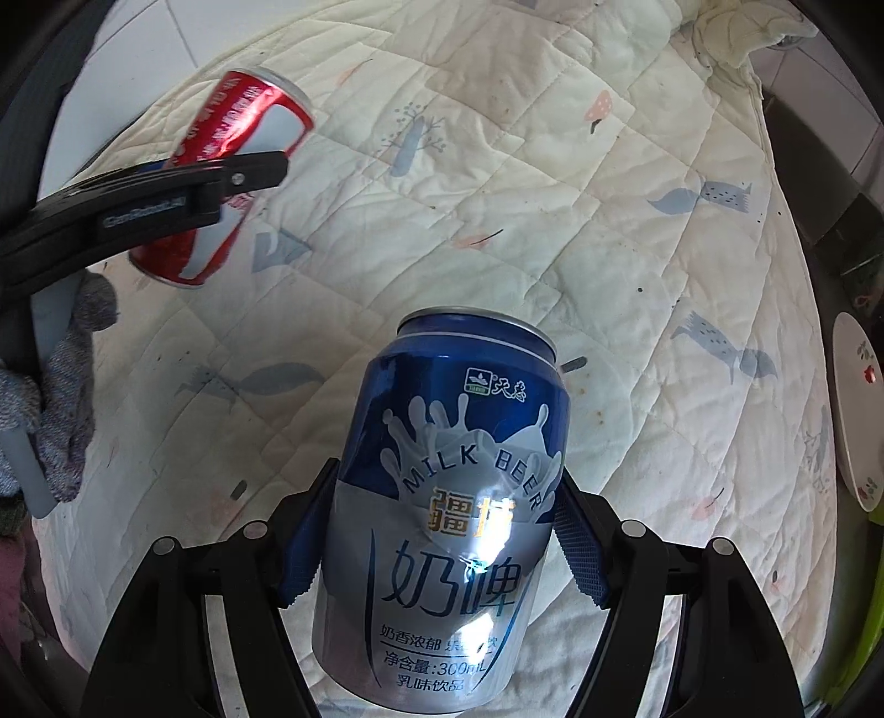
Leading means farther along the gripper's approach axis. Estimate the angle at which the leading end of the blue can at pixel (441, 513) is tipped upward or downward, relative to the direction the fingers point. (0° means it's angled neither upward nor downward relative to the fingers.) 64° up.
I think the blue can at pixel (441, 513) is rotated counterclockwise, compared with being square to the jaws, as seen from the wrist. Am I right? No.
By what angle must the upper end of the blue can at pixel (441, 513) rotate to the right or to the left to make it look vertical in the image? Turn it 14° left.
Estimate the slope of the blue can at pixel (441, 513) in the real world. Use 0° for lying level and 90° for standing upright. 5°.
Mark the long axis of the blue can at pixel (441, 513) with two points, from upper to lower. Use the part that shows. (486, 310) and (390, 708)
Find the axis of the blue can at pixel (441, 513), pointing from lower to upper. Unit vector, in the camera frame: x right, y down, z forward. (0.22, -0.95, 0.24)
